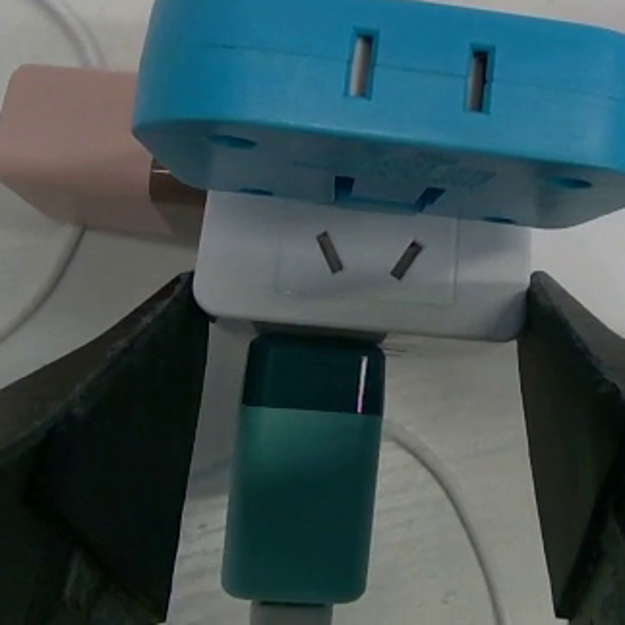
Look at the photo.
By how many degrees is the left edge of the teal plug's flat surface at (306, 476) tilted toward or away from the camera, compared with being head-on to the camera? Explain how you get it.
Normal (right, down, forward): (0.12, -0.02, -0.99)
Result: toward the camera by 7°
